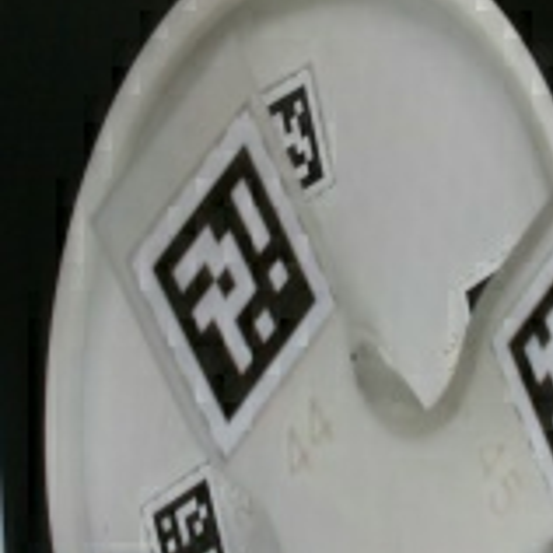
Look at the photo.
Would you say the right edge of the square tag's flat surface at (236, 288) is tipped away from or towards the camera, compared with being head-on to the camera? Towards.
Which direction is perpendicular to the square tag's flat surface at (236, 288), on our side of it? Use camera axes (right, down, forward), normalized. [-0.08, 0.07, -0.99]
